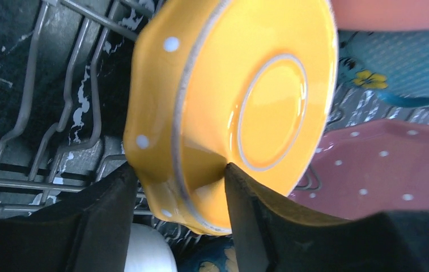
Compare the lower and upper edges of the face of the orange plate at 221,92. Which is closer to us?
Upper.
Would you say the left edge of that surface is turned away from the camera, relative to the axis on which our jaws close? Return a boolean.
False
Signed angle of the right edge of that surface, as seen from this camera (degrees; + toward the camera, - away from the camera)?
-49
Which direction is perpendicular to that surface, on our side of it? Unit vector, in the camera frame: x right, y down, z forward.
[0.72, 0.31, -0.62]
